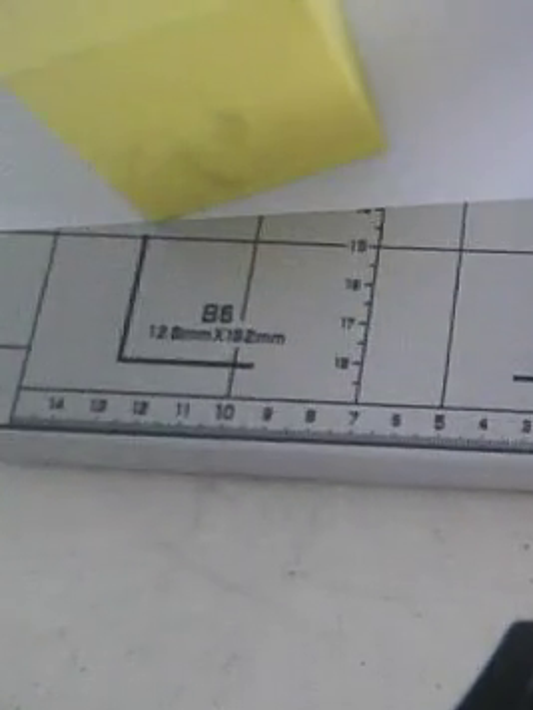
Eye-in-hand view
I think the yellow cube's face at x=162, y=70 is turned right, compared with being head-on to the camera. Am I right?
Yes

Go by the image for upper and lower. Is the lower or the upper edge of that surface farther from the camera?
Lower

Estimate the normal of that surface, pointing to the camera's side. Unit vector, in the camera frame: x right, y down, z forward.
[0.22, 0.80, -0.56]

